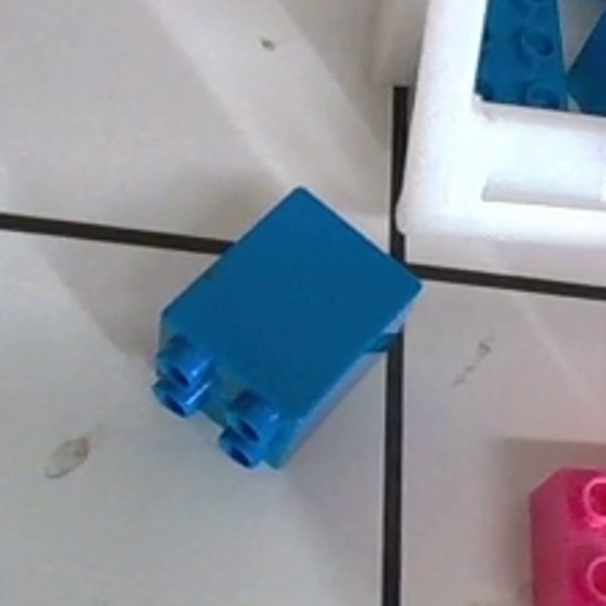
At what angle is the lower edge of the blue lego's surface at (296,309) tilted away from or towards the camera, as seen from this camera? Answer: 24° towards
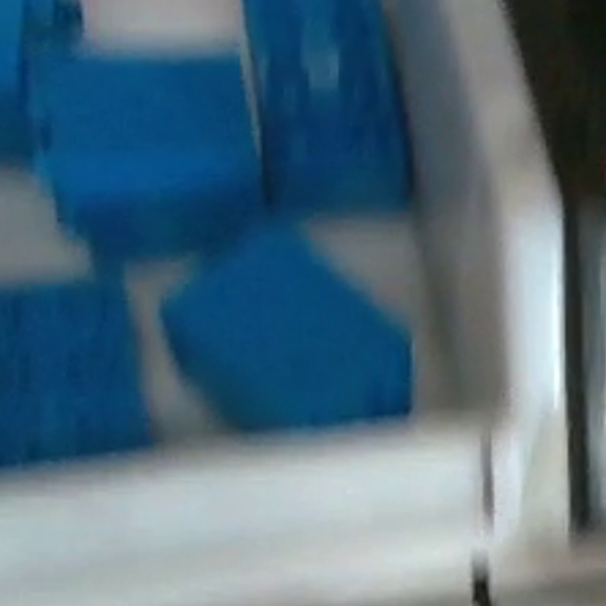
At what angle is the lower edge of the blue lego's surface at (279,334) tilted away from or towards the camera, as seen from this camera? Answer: 31° towards
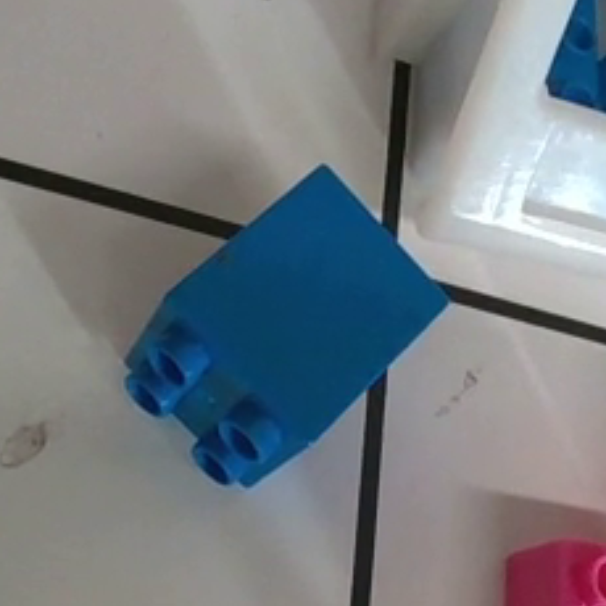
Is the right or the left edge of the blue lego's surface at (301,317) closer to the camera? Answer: Left
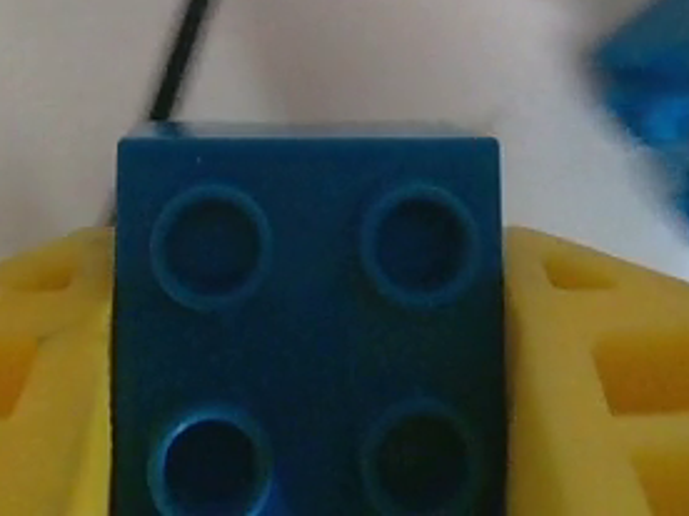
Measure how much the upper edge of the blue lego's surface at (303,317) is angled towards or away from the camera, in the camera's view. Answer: 5° towards
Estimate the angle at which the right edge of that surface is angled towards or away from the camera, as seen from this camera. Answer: 3° away
